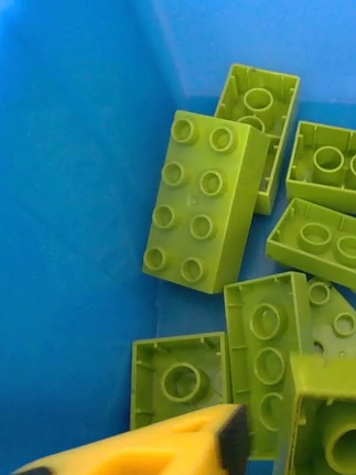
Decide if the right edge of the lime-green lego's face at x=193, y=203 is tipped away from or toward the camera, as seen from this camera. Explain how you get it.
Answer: Normal (right, down, forward): [-0.48, -0.04, -0.88]
Result: toward
